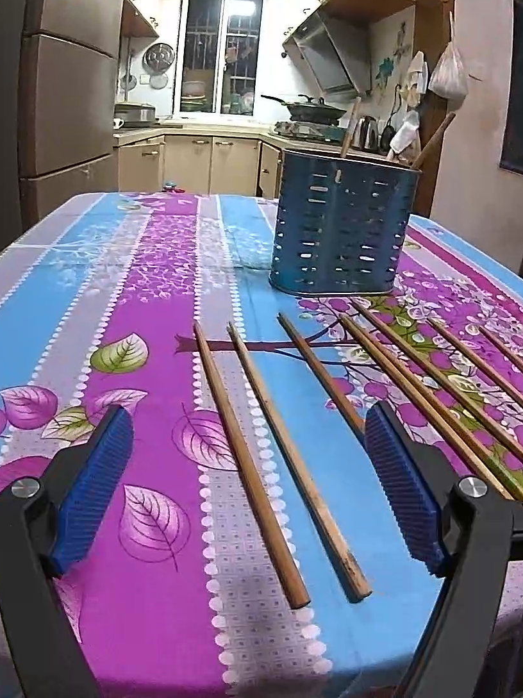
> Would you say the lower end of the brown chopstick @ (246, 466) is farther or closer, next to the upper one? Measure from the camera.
closer
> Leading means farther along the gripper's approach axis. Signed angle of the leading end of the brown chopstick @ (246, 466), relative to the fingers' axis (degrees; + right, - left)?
-16
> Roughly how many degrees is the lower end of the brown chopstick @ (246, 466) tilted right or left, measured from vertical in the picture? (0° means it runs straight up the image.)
21 deg right
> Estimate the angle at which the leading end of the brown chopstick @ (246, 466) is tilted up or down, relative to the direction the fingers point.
13 deg up
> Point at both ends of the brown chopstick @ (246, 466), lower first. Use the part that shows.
(302, 607) and (194, 321)
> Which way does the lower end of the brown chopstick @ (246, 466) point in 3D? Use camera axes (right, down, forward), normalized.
[0.31, 0.56, -0.77]
